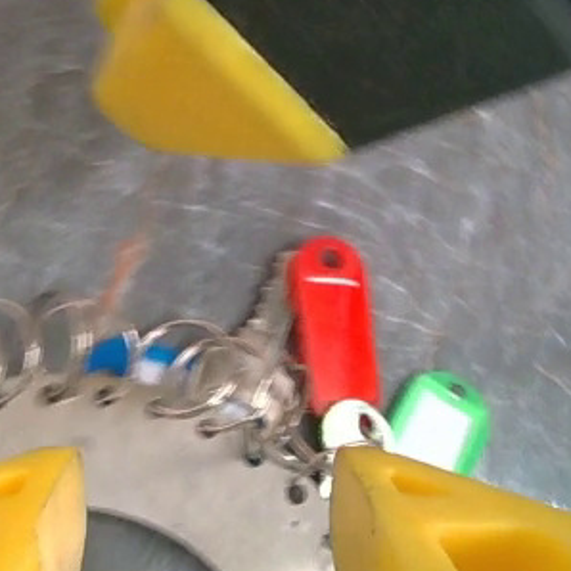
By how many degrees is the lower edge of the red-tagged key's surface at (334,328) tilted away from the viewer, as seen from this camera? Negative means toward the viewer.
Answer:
-20
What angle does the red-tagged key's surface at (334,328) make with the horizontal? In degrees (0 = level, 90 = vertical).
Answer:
4 degrees
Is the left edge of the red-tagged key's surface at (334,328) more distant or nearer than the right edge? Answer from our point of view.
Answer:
nearer
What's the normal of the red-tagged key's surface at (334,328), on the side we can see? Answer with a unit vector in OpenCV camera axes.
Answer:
x=0.43, y=-0.34, z=-0.84
